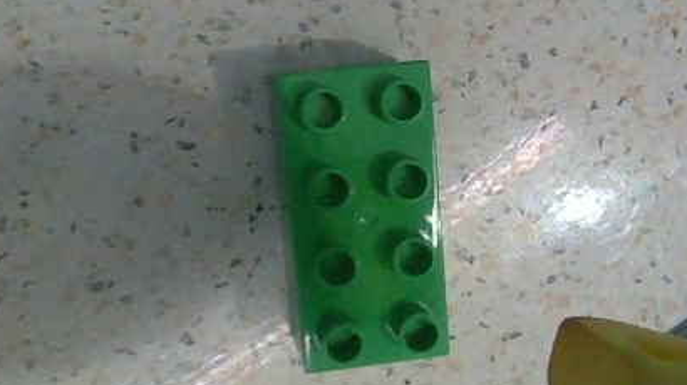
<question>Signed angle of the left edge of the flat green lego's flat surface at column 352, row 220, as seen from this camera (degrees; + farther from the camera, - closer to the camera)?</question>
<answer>-13</answer>
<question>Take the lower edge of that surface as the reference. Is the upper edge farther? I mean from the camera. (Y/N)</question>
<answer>N</answer>
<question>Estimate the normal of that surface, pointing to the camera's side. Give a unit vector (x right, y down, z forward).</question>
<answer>[0.21, 0.20, -0.96]</answer>
